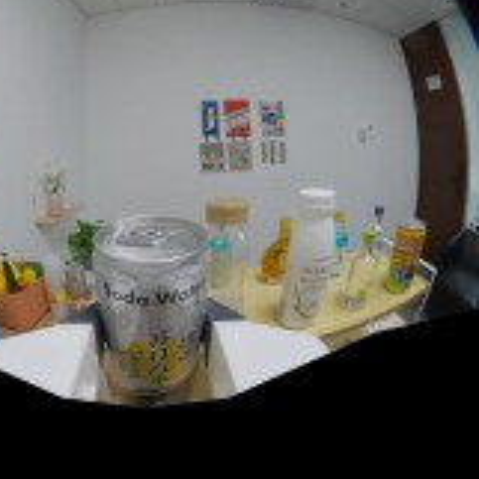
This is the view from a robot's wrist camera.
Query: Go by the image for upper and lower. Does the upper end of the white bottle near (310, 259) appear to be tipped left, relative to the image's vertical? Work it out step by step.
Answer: Ends: upper (318, 189); lower (293, 328)
Result: no
